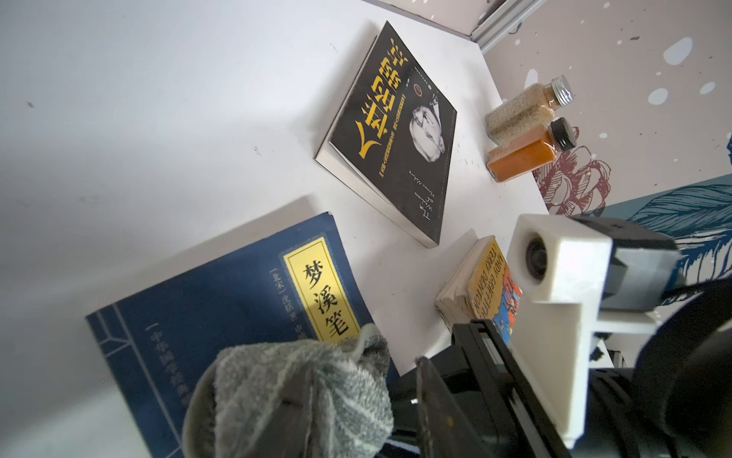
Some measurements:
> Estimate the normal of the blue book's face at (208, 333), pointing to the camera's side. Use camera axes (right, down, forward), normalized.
(0.53, -0.23, -0.81)
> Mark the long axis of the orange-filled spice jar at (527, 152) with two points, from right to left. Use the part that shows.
(573, 131) and (489, 170)
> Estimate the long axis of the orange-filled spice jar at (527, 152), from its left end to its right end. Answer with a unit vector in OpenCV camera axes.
(0.61, -0.27, -0.75)
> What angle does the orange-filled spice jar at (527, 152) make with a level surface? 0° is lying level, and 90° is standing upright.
89°
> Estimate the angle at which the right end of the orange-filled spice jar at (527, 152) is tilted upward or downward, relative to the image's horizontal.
up by 25°
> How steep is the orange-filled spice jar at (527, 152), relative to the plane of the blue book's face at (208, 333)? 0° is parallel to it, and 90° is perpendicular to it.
84°
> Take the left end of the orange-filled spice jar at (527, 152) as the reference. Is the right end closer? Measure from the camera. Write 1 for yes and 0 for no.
1
